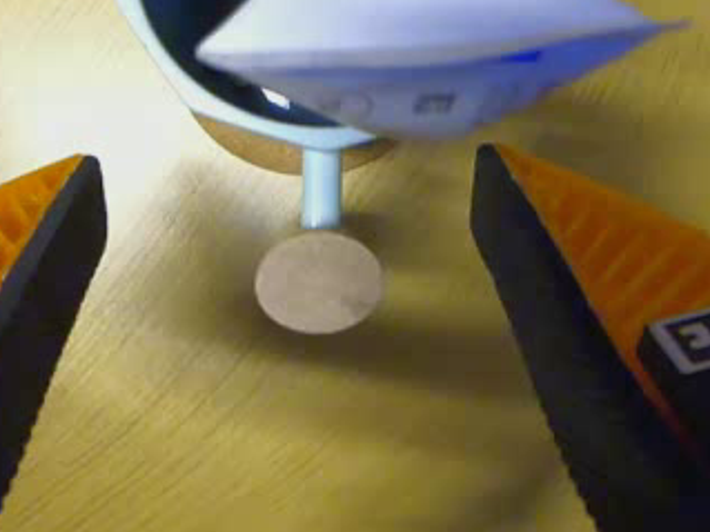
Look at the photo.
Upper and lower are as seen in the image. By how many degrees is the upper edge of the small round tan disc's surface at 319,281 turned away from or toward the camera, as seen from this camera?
11° toward.
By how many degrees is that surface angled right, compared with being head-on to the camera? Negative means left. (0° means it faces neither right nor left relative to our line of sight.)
0
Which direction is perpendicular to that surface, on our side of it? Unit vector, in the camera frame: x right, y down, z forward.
(0.05, 0.17, -0.98)
